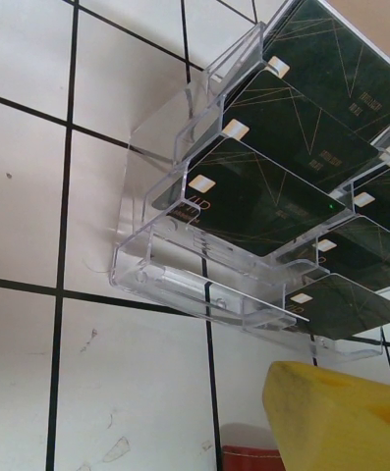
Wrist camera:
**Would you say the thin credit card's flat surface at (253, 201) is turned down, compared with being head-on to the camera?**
yes

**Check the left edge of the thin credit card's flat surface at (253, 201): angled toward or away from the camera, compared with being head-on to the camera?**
toward

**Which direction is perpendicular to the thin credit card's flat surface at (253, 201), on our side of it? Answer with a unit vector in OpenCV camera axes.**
(0.13, 0.78, -0.62)

